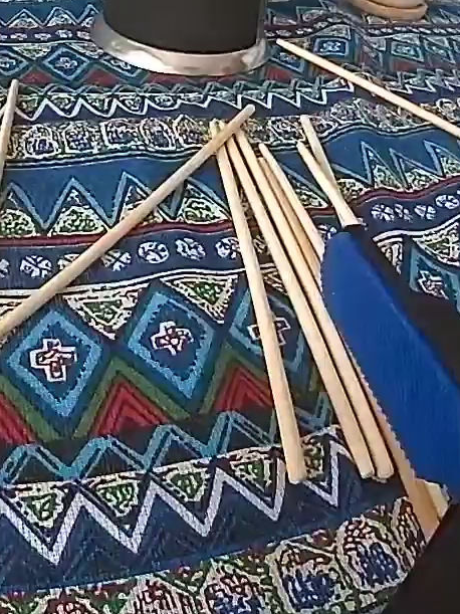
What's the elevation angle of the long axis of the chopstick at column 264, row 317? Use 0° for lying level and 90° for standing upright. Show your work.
Ends: upper column 221, row 151; lower column 299, row 482
Axis, lower to upper (right, down, forward): (-0.15, -0.73, 0.67)
Up: (0.20, -0.68, -0.71)
Result: 0°
